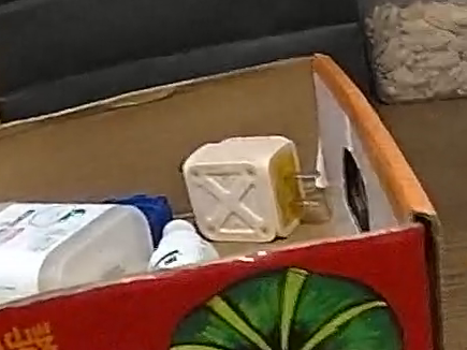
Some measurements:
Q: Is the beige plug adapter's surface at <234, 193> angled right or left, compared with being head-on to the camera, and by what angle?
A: 26° left.
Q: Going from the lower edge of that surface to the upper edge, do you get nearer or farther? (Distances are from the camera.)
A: Nearer.
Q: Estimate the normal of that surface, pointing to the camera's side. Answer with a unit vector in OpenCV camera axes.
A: (-0.42, 0.35, -0.84)
